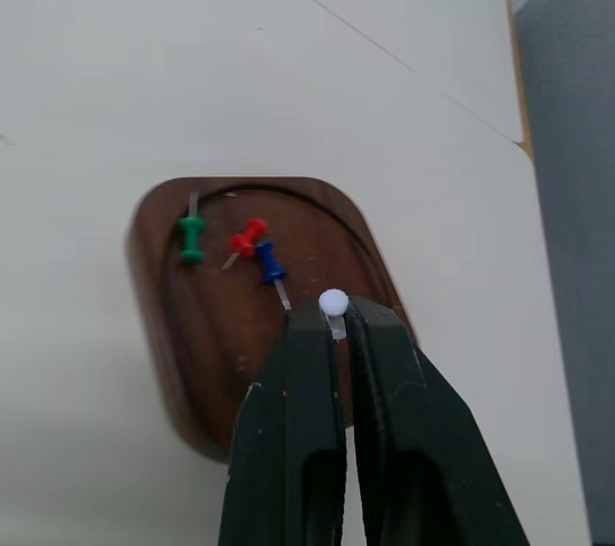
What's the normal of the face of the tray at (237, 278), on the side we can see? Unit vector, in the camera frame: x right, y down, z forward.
x=0.53, y=-0.38, z=-0.76
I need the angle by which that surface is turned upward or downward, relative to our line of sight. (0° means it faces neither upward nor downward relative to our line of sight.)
24° upward
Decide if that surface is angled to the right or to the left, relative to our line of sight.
To the right
